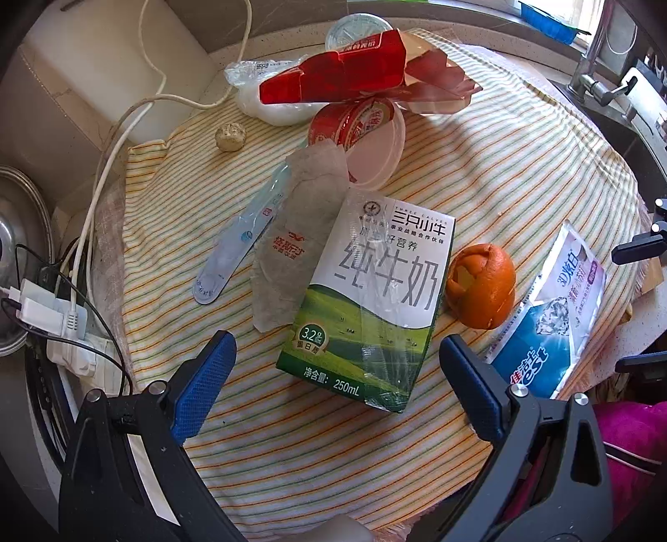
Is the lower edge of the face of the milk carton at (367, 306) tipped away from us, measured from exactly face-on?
no
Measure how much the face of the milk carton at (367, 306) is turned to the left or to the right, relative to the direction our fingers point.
left by 5°
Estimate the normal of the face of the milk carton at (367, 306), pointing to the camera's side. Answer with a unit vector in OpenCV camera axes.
[-0.06, -0.35, -0.94]
